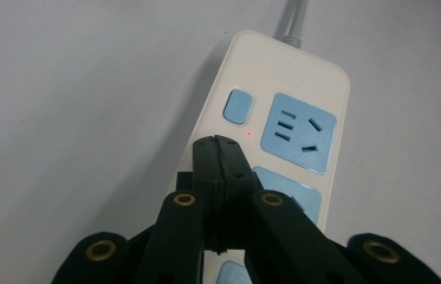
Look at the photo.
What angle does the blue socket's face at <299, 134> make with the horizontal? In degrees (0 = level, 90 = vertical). 1°
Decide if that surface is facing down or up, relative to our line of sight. Up
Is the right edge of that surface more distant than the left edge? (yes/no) Yes
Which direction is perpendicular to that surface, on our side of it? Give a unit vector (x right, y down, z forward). [0.21, -0.31, -0.93]
